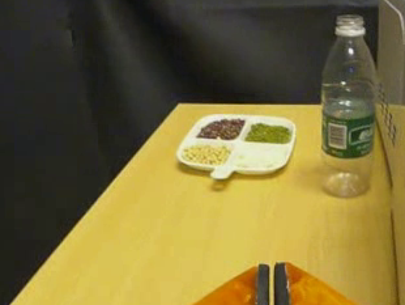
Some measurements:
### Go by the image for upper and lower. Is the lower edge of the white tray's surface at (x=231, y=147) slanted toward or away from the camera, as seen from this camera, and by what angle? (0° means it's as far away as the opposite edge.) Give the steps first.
Normal (right, down, forward): x=-0.09, y=-0.84, z=-0.54
Result: Toward by 58°.

